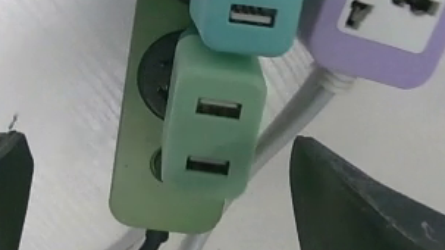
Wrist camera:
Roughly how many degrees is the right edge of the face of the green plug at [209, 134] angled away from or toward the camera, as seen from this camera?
0 degrees
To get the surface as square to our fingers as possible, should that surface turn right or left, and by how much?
turn it 3 degrees right
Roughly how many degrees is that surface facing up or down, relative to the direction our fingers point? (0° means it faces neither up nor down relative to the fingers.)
31 degrees up
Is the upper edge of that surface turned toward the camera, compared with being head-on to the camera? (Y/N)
Y
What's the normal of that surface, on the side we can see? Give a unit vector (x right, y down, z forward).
x=0.02, y=0.42, z=-0.91
